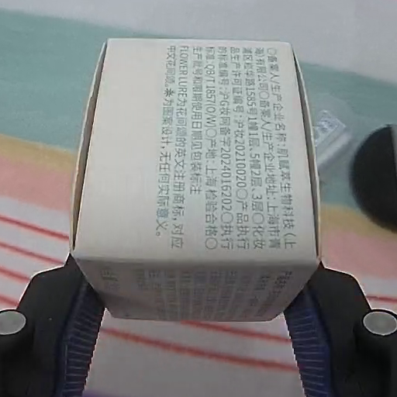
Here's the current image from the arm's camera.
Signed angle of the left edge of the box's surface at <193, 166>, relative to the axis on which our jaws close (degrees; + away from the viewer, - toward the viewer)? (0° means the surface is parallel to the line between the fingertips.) 1
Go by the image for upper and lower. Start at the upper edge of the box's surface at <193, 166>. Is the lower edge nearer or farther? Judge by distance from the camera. Nearer
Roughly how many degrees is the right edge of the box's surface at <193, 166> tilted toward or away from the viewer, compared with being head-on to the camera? 0°
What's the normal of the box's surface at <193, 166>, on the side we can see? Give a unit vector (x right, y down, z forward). x=0.01, y=-0.36, z=-0.93
